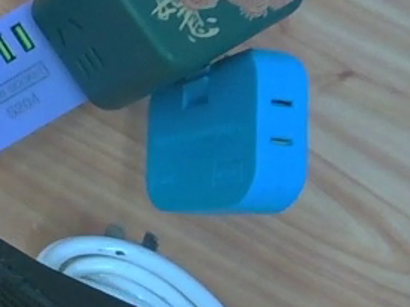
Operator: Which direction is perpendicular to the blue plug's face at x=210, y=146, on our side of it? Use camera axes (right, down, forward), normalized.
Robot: [-0.83, -0.09, -0.55]
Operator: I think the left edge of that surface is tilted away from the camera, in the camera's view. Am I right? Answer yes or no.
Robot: yes
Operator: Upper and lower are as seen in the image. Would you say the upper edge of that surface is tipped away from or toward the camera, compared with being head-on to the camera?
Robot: away from the camera
